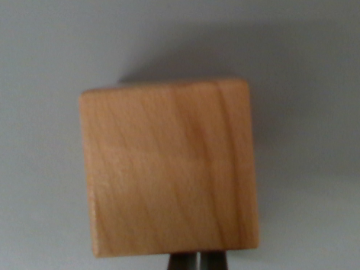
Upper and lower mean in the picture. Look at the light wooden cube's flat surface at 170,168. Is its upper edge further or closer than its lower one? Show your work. Normal (right, down, forward): (-0.07, 0.18, -0.98)
Result: Closer.
